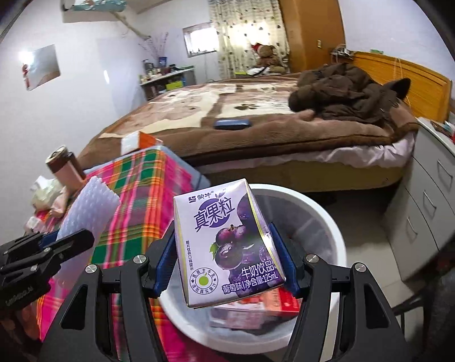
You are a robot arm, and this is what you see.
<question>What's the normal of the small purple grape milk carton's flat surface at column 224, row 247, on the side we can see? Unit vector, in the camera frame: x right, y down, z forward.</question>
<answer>x=-0.10, y=-0.62, z=-0.78</answer>
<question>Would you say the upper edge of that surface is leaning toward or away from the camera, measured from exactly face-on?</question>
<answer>away</answer>
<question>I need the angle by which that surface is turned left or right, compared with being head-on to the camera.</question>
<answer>7 deg left</answer>
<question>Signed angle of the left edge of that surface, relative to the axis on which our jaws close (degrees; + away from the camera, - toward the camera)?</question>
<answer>7</answer>
